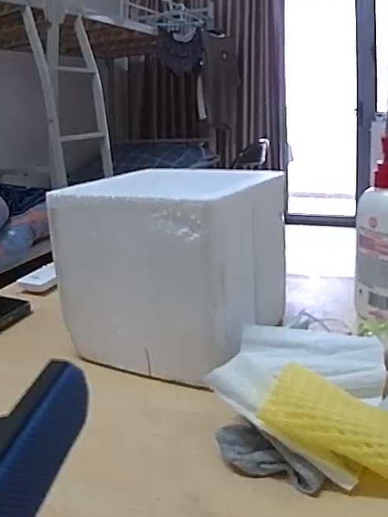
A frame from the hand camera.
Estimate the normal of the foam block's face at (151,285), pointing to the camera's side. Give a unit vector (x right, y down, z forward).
x=-0.46, y=0.28, z=-0.84
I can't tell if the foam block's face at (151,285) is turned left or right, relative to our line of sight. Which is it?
left
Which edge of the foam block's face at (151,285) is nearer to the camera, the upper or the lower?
upper
